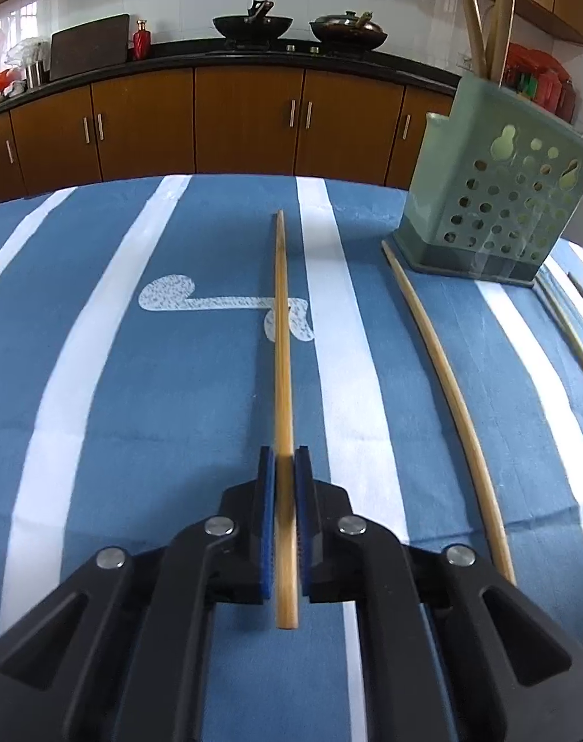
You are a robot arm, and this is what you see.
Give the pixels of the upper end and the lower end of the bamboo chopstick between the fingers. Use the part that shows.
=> (280, 210) and (288, 628)
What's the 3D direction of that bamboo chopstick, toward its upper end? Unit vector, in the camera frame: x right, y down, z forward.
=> x=-0.03, y=-0.74, z=0.67
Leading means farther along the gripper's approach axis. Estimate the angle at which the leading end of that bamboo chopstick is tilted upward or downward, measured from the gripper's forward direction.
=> 33° up
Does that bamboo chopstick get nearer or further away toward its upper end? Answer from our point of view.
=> Further away
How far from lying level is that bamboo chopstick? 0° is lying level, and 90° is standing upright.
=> 4°
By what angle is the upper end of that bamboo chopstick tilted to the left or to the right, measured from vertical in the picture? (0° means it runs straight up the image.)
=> 1° left
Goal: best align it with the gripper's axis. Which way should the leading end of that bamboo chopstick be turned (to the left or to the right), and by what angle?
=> Turn it 1° right
